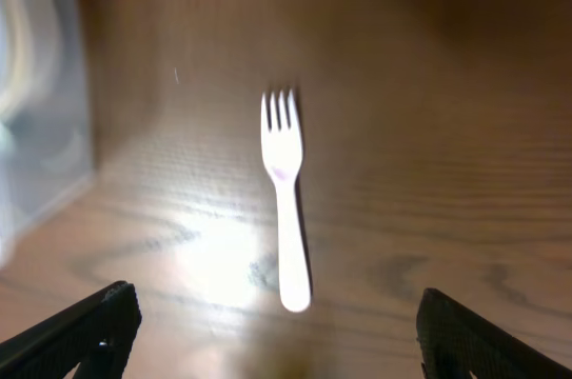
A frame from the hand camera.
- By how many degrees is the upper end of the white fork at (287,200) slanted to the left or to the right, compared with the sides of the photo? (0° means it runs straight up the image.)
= 6 degrees left
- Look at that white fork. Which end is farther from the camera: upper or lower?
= Lower
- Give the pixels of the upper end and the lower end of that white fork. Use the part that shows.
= (276,92) and (297,311)
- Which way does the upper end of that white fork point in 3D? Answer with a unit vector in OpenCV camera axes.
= x=-0.09, y=-0.93, z=-0.35
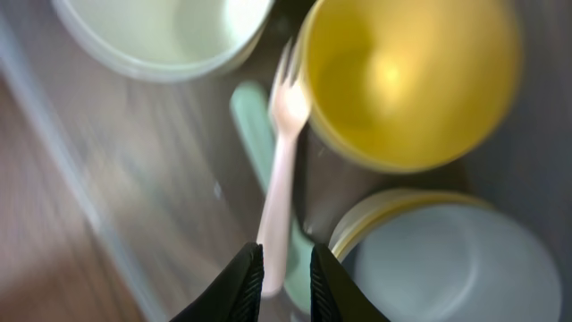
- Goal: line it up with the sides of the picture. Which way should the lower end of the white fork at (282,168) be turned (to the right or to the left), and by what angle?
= Turn it 5 degrees right
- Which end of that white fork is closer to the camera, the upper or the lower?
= Upper
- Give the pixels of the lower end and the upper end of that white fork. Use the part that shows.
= (270,297) and (294,41)
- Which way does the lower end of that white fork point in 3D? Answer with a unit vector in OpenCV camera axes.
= x=-0.09, y=0.98, z=0.16
